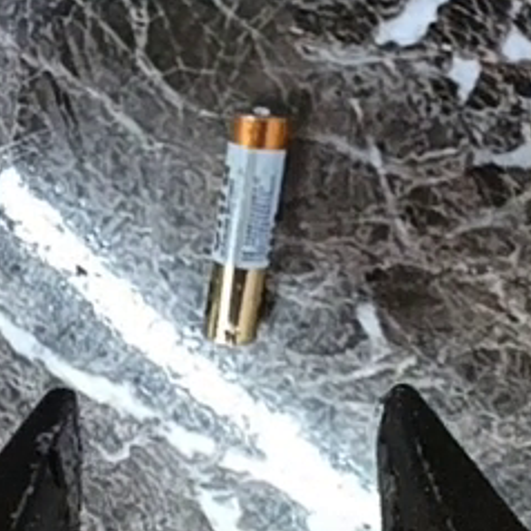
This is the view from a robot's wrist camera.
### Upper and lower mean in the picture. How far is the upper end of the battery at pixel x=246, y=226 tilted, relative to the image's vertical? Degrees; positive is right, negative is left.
9

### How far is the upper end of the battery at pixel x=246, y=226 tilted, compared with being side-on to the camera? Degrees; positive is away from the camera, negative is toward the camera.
-15

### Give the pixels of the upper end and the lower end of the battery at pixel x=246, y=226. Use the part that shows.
x=264, y=107 and x=228, y=345

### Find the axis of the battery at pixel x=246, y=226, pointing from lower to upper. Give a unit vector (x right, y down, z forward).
x=0.15, y=-0.94, z=-0.30

